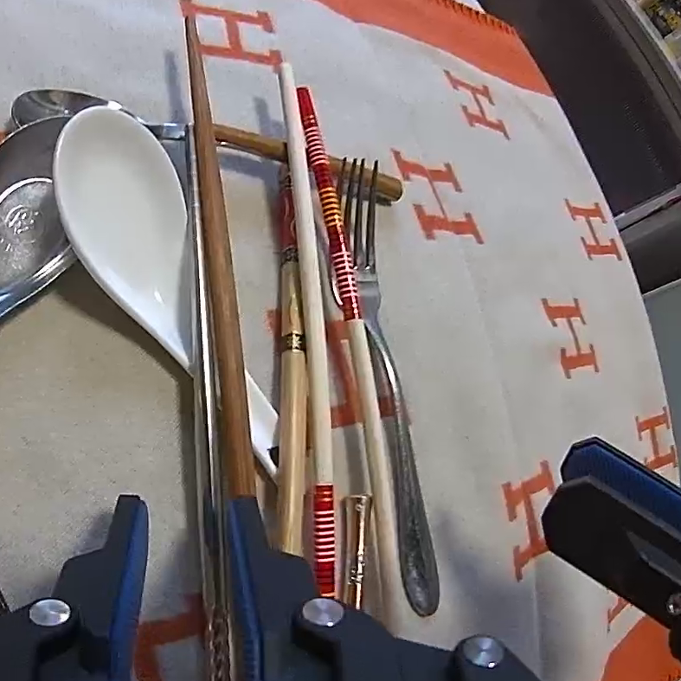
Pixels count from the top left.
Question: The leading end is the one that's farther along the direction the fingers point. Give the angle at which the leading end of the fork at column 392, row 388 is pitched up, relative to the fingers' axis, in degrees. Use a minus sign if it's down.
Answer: 63

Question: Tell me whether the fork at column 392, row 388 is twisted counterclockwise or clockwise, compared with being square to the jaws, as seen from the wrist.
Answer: counterclockwise

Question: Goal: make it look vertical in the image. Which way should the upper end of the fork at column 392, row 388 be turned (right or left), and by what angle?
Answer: turn it 10° right

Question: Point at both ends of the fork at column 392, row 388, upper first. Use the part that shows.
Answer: column 338, row 163 and column 420, row 617

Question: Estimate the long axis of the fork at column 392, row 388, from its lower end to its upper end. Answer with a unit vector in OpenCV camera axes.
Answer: x=-0.19, y=-0.96, z=0.19

